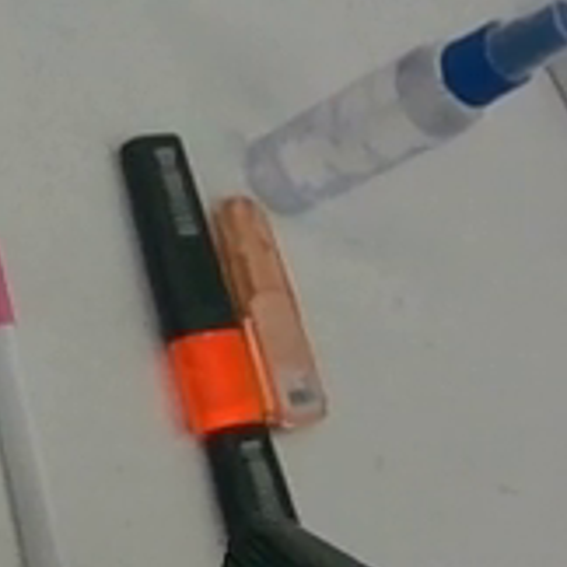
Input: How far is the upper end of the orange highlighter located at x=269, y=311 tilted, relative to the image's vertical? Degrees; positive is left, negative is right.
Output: 18
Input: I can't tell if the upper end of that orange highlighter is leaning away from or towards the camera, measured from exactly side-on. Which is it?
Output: Away from the camera.
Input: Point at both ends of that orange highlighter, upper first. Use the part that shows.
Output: x=232, y=197 and x=306, y=426
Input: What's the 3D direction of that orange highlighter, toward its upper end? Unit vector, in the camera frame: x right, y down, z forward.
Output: x=-0.30, y=-0.93, z=0.21
